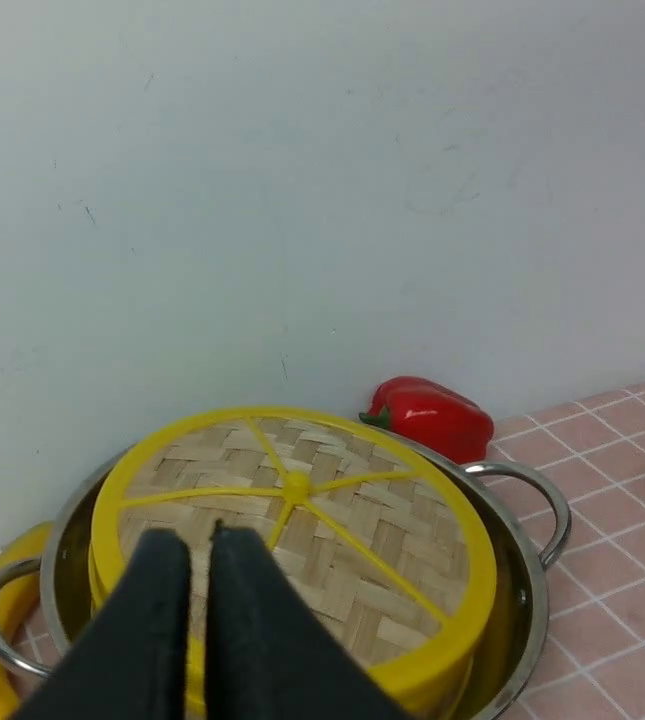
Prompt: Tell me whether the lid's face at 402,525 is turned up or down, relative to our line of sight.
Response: up

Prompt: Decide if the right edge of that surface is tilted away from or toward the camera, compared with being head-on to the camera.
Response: away

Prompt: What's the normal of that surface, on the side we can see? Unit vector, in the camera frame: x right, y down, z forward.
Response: [0.19, -0.83, -0.52]

